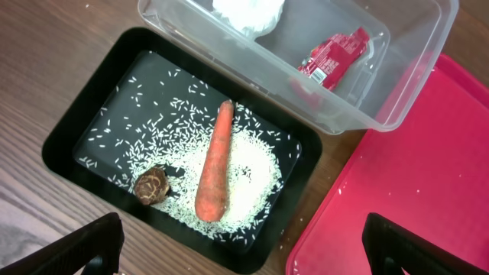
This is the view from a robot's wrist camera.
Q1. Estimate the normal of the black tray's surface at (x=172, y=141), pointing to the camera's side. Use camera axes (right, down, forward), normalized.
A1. x=0.15, y=-0.10, z=-0.98

